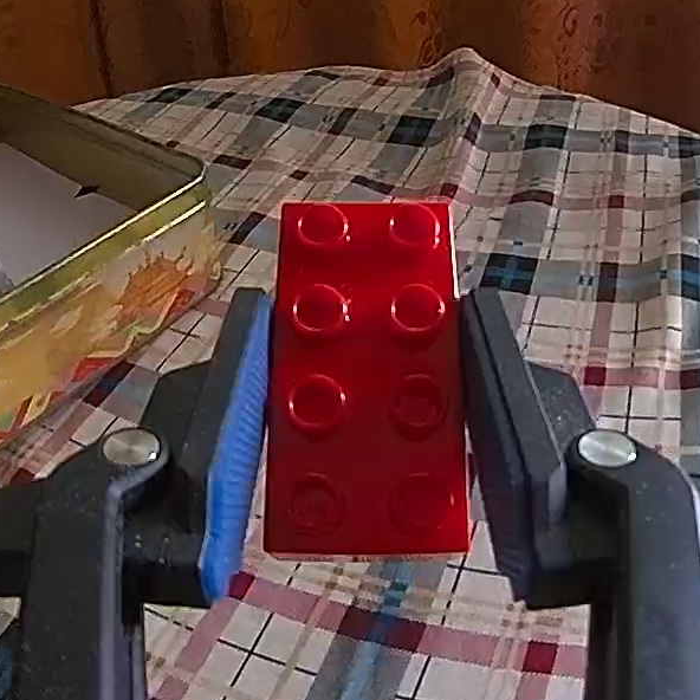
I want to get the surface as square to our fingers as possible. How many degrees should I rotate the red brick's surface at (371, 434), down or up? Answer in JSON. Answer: {"turn": "down", "degrees": 42}
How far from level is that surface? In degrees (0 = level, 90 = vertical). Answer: 36 degrees.
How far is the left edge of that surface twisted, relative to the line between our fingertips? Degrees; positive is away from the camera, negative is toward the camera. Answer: 3
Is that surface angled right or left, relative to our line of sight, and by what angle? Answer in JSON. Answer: {"direction": "left", "degrees": 2}
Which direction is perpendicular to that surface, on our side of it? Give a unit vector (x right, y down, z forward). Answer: [-0.06, -0.16, -0.99]
